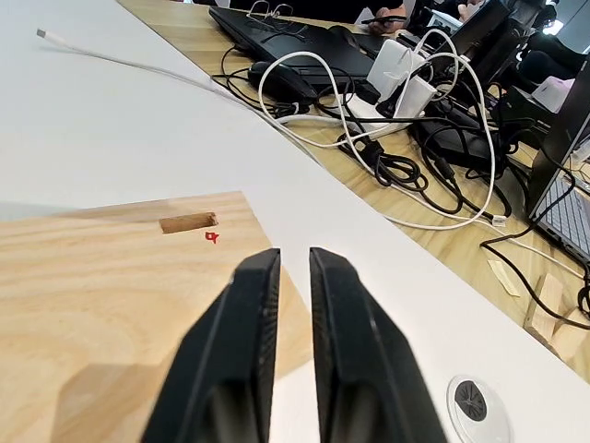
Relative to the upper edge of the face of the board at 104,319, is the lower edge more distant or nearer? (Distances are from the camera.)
nearer
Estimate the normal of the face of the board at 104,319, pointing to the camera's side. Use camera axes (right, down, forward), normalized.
[0.34, -0.62, -0.70]
